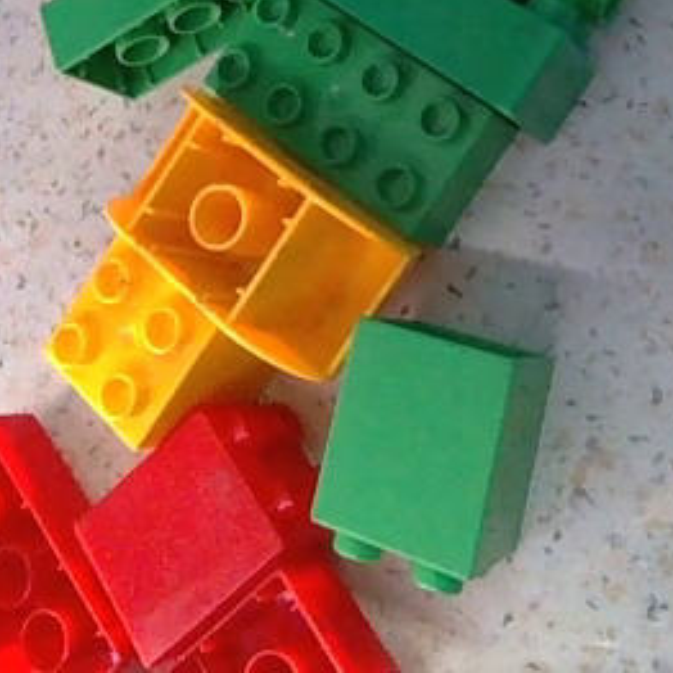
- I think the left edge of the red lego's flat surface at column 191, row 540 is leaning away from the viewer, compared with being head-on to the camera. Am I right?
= yep
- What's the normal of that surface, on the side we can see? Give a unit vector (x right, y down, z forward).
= x=-0.41, y=-0.03, z=-0.91
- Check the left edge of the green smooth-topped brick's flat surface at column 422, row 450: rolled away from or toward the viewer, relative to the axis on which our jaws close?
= away
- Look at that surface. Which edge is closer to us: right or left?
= right
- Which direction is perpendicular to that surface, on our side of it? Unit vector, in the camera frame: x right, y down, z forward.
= x=-0.41, y=-0.01, z=-0.91
